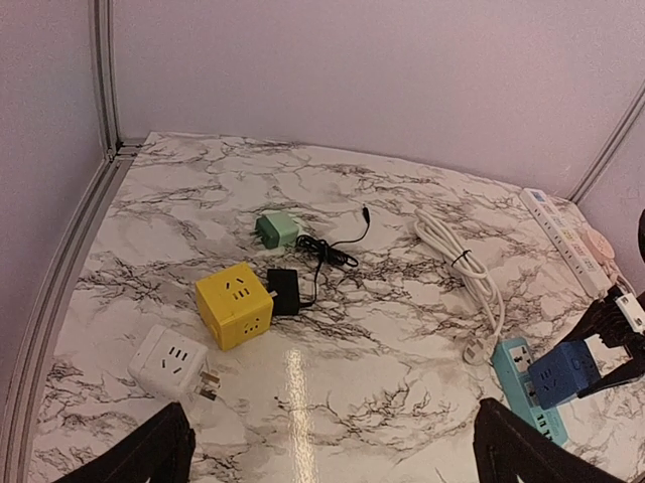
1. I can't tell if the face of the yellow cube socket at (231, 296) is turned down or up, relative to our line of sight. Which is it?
up
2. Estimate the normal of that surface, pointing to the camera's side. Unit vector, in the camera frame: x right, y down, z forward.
[0.23, -0.66, -0.72]
